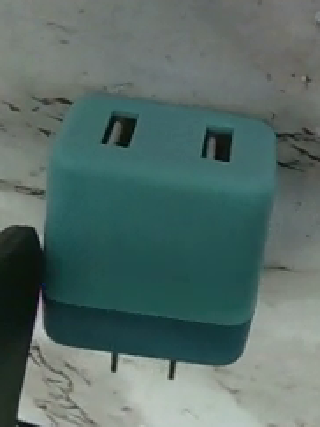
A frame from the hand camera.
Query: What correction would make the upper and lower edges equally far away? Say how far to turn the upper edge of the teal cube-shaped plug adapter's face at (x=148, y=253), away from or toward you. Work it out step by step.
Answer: Normal (right, down, forward): [-0.13, 0.44, -0.89]
Result: Turn it away from me by 29°
